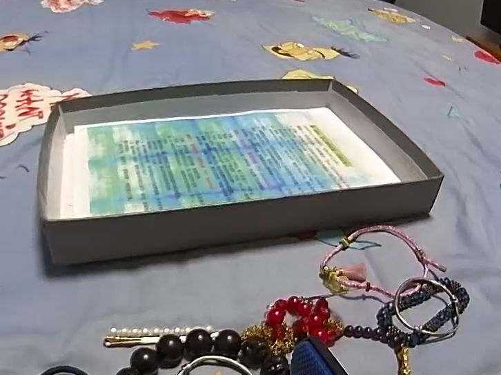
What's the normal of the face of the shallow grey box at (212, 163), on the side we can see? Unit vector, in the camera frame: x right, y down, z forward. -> x=0.10, y=-0.80, z=-0.59
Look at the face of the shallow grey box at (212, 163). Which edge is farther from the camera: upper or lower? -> The upper edge.
